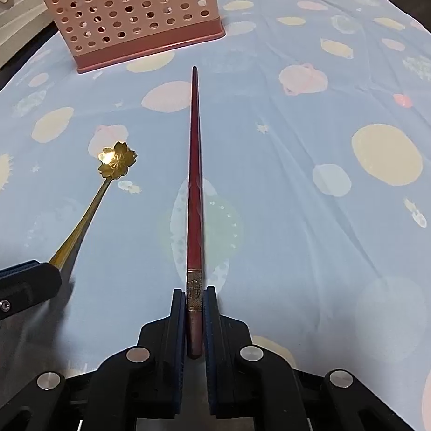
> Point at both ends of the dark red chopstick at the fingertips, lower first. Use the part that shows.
column 195, row 359 and column 195, row 66
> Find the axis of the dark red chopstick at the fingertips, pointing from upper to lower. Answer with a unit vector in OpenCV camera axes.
[0.04, 0.82, -0.58]
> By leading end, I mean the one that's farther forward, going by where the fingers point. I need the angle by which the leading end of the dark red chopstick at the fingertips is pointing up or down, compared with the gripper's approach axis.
Up by 42°.
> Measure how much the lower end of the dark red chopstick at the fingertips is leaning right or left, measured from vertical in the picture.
0°.
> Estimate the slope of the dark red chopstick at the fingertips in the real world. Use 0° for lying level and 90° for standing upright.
3°.
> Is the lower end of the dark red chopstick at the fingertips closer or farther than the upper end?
Closer.
